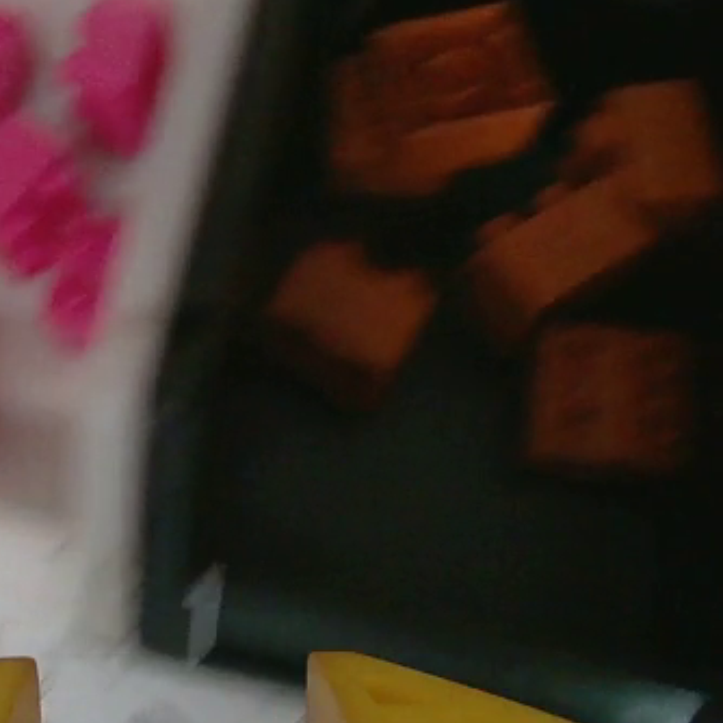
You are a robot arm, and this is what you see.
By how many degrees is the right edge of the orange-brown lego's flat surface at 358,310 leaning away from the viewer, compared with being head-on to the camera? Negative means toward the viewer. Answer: 5
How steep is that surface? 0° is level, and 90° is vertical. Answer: 2°.
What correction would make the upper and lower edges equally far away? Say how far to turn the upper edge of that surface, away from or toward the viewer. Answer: Turn it toward the viewer by 26°.
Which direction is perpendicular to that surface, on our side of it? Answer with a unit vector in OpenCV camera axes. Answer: [0.08, -0.38, -0.92]
